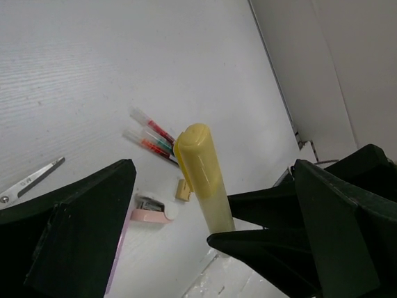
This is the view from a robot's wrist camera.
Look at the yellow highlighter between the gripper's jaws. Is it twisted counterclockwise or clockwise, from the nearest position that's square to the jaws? CCW.
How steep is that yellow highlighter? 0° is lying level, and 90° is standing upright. 22°.
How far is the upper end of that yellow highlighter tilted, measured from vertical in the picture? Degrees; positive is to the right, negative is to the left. -20
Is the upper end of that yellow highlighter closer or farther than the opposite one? Closer.
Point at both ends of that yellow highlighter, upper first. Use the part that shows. (x=187, y=126) and (x=226, y=233)
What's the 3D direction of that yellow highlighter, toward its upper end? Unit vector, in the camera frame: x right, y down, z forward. [-0.26, -0.74, -0.63]
